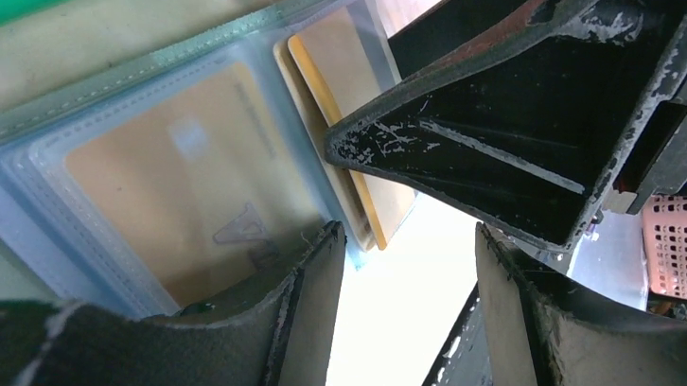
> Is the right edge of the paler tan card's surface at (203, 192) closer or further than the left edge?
further
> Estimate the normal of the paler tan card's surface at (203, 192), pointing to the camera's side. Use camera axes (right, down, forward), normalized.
[0.69, 0.07, -0.72]
